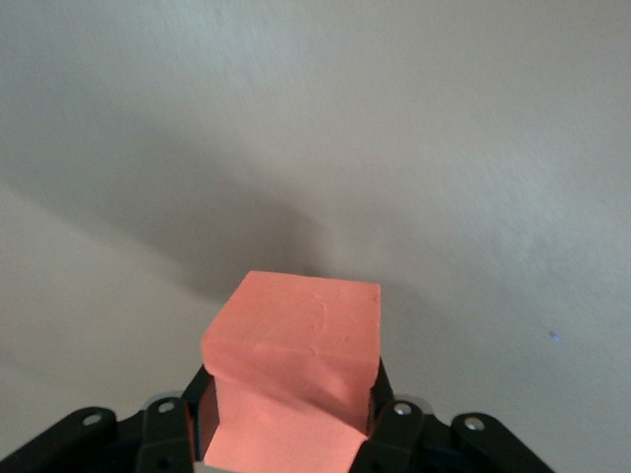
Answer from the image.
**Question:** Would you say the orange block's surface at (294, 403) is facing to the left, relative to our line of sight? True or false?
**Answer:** True.

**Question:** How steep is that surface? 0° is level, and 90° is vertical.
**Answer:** 3°.

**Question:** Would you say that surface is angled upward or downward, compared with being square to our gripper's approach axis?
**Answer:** Down.

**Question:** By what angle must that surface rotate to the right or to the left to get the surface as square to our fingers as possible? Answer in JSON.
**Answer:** {"turn": "right", "degrees": 7}

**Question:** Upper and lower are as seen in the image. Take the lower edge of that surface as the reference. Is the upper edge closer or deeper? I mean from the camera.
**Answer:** Closer.

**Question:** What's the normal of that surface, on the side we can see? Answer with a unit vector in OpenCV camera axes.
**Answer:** [-0.12, 0.29, -0.95]

